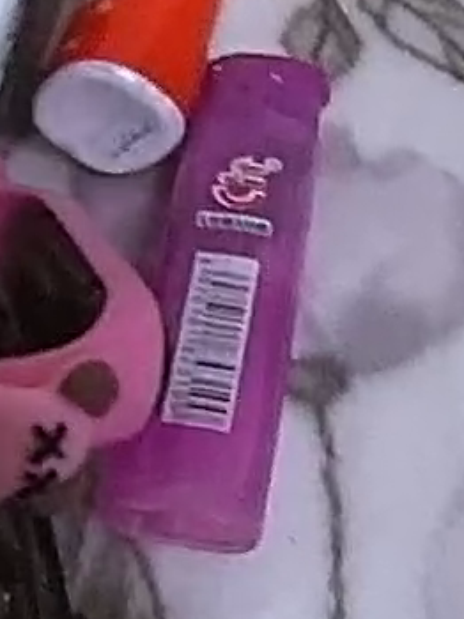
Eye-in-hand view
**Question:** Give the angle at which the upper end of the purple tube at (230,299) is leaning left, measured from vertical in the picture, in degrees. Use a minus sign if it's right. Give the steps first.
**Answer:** Ends: upper (267,52); lower (189,547)
Result: -9

